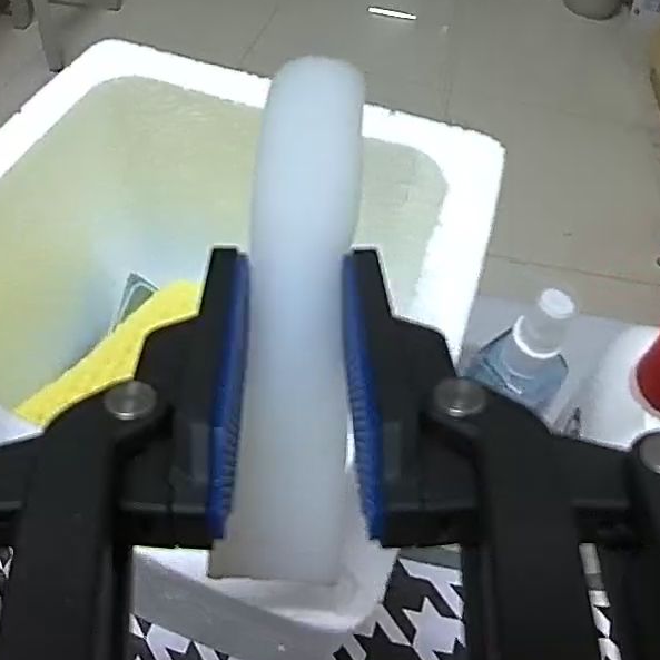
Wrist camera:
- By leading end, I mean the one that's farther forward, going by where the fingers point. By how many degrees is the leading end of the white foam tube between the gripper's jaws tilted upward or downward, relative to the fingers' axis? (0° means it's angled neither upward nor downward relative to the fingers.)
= Up by 42 degrees
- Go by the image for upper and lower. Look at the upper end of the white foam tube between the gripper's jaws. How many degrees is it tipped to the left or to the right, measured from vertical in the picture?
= Right by 3 degrees
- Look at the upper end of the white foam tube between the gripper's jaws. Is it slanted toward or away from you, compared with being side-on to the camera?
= Away
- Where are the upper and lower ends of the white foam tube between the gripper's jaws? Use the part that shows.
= x=312, y=57 and x=285, y=583
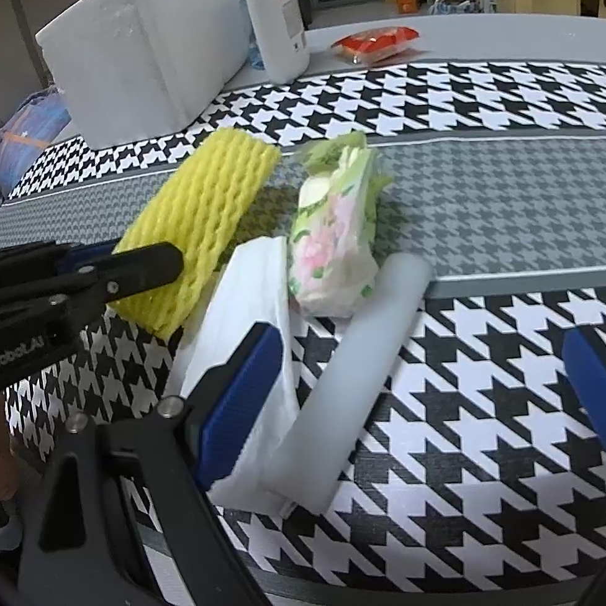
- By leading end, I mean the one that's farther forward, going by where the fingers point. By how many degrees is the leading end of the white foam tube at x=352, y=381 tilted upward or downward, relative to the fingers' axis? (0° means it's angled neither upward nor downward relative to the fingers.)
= Up by 37 degrees
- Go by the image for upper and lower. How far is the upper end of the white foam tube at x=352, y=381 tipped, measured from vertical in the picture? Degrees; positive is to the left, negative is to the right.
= -27
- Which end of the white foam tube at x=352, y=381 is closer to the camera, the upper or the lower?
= Lower
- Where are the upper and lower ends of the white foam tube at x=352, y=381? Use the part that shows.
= x=415, y=253 and x=289, y=506
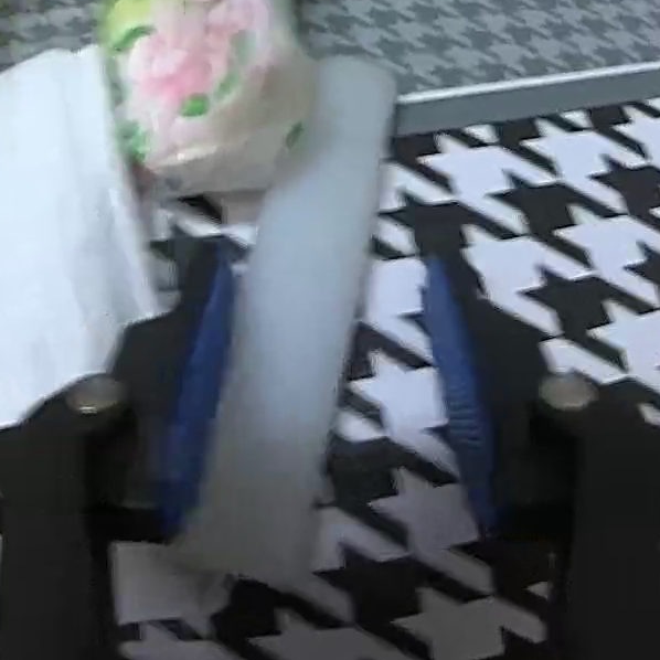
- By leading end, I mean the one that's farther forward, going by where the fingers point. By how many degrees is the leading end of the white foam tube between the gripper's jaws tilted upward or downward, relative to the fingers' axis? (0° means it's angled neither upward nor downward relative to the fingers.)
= Up by 40 degrees
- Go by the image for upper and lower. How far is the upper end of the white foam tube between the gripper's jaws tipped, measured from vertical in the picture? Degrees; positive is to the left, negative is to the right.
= -14
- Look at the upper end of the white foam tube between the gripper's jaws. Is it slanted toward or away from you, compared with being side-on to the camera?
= Away
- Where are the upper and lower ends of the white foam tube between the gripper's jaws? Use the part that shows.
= x=361, y=58 and x=232, y=576
